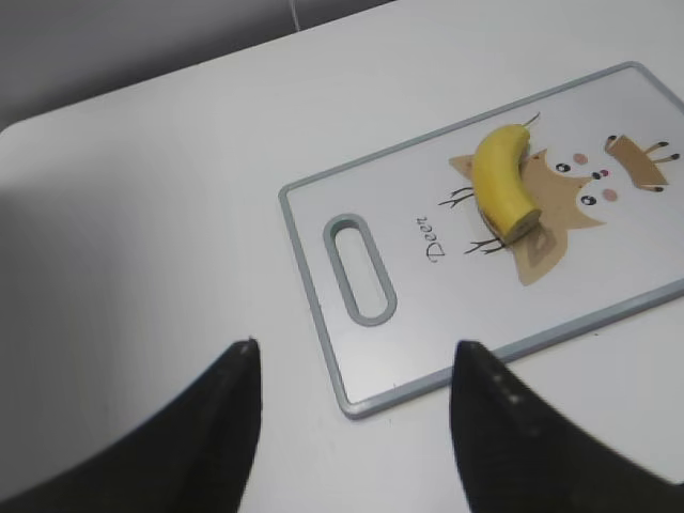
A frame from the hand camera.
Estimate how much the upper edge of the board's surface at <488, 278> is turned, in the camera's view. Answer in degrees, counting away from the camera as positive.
30
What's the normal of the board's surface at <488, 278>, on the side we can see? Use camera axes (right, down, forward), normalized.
x=-0.18, y=-0.53, z=-0.83
